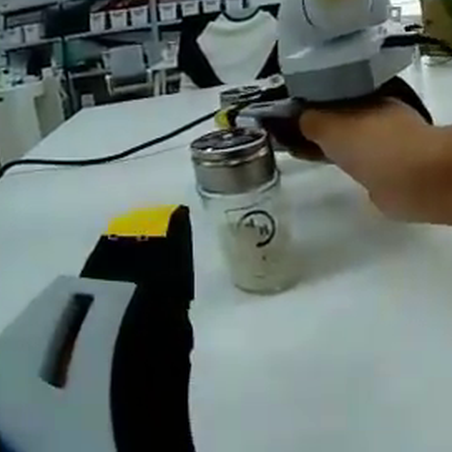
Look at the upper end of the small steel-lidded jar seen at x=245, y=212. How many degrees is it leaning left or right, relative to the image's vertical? 16 degrees left.
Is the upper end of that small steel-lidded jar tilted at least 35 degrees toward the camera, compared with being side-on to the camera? No.
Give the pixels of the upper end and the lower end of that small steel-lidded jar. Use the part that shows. x=226, y=129 and x=272, y=293
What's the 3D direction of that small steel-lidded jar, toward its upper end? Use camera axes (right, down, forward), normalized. (-0.24, -0.87, -0.43)
